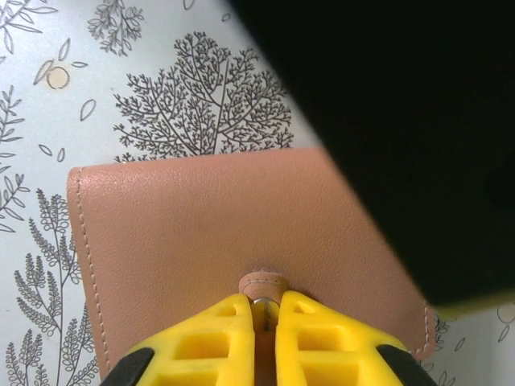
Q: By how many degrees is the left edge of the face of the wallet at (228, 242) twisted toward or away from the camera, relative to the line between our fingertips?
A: Away by 1 deg.
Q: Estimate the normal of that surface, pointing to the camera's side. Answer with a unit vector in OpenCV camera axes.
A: (-0.02, 0.04, -1.00)
